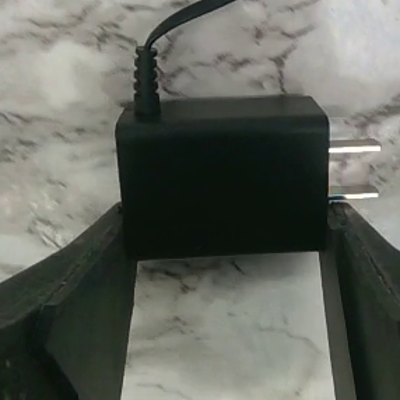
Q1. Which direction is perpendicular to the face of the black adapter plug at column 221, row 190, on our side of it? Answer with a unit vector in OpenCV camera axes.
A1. x=-0.02, y=0.37, z=-0.93

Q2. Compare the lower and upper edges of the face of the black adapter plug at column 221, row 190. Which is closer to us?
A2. Upper.

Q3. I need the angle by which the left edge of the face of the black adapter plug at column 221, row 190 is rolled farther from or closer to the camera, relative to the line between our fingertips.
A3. Closer by 5 degrees.

